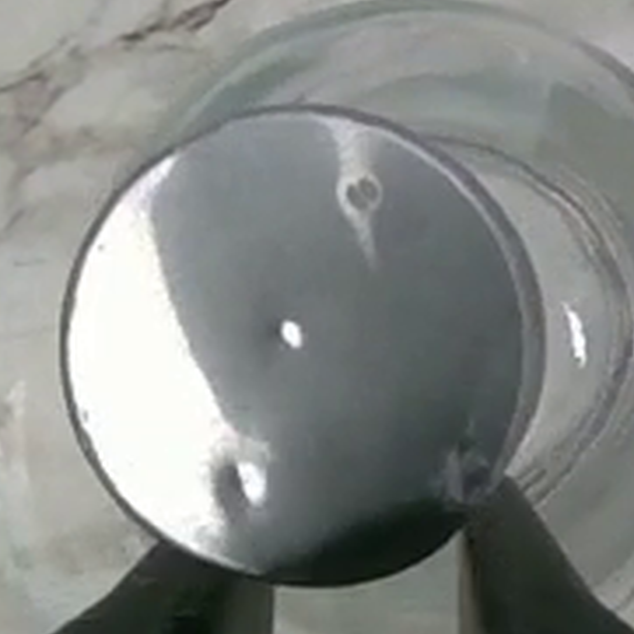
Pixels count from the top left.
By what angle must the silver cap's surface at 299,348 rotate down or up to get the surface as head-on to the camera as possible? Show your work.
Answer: Normal (right, down, forward): x=-0.15, y=0.02, z=-0.99
Result: turn it up by 2 deg
